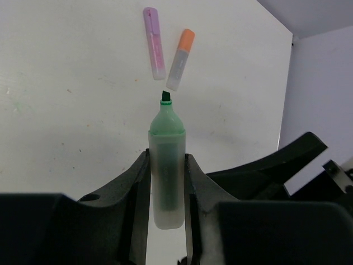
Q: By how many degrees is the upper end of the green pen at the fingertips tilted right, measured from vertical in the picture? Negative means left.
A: -1
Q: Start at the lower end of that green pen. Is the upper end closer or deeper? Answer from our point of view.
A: Closer
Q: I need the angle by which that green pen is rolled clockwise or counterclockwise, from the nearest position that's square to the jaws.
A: 0 degrees
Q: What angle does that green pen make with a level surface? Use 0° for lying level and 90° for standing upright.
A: 12 degrees
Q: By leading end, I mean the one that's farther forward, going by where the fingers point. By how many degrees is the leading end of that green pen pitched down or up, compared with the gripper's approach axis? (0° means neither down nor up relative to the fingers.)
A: Up by 60 degrees
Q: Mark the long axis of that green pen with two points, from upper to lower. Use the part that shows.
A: column 166, row 91 and column 168, row 229
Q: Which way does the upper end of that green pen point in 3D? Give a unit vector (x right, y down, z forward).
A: x=0.00, y=-0.94, z=-0.35
